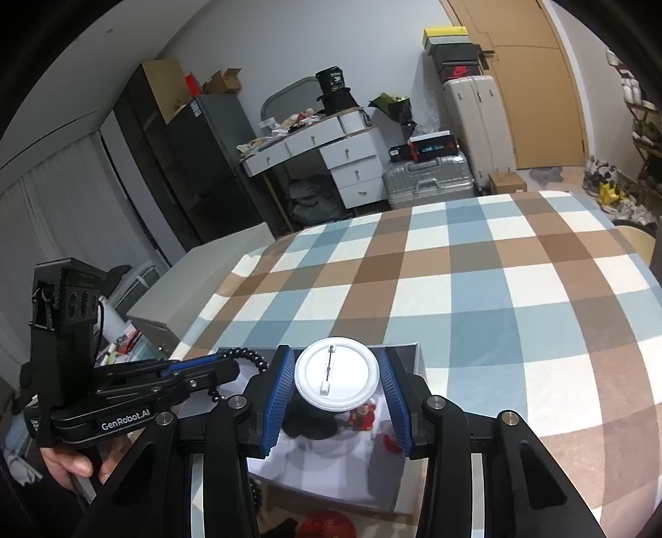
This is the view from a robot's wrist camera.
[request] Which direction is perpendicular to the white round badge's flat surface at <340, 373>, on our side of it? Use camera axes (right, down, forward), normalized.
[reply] (0.00, -0.78, -0.63)
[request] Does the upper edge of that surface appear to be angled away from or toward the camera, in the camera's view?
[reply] Away.
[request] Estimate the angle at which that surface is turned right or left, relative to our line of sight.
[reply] Right by 1 deg.
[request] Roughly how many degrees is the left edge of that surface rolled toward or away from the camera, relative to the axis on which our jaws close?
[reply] Toward by 1 deg.
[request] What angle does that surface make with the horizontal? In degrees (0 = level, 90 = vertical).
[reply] 24 deg.
